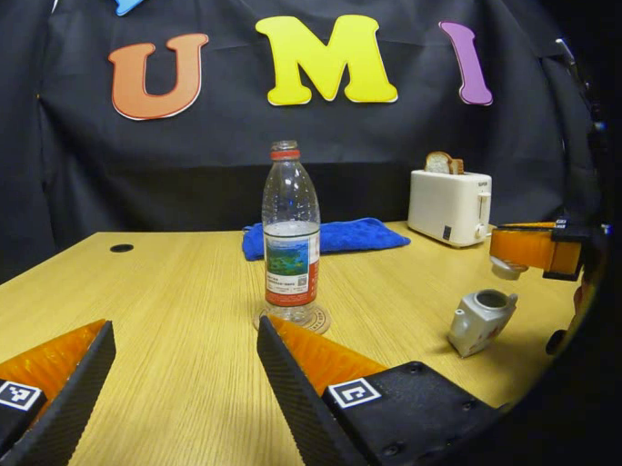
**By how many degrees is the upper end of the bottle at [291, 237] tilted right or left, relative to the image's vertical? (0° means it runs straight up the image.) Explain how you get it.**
Ends: upper [284, 140]; lower [288, 333]
Result: 1 degree left.

